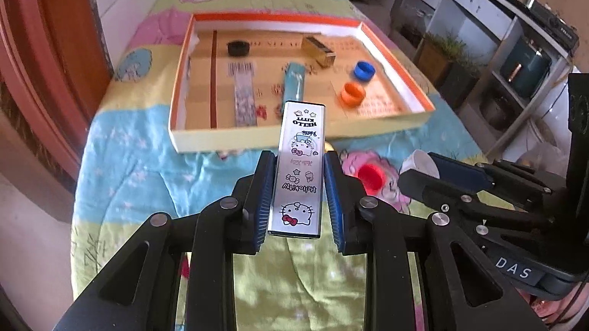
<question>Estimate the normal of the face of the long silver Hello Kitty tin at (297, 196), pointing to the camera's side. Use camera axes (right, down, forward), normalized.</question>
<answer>(0.03, -0.31, -0.95)</answer>
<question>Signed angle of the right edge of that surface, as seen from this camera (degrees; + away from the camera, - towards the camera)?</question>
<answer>3</answer>
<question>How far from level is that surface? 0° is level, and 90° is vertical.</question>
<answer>15 degrees</answer>
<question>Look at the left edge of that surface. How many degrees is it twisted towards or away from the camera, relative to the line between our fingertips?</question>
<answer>Towards the camera by 2 degrees</answer>
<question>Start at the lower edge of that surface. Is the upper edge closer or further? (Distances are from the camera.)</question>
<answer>Further</answer>
